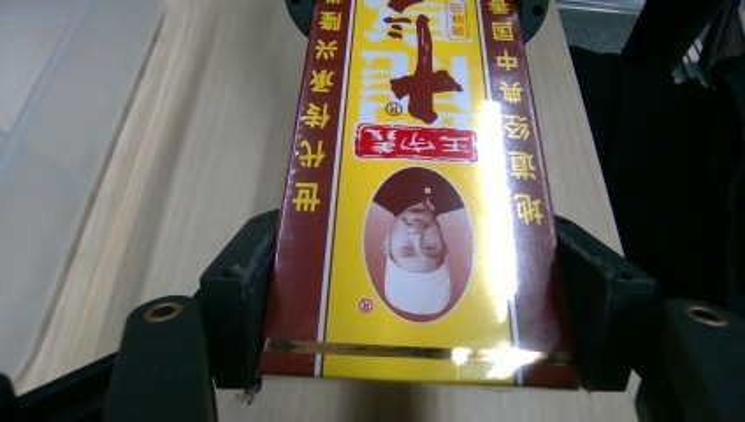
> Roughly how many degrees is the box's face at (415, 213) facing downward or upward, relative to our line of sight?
21° upward.
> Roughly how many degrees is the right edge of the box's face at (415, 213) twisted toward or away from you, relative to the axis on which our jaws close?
1° away from me.
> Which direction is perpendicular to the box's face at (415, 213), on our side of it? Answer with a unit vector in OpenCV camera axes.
x=0.02, y=-0.37, z=-0.93
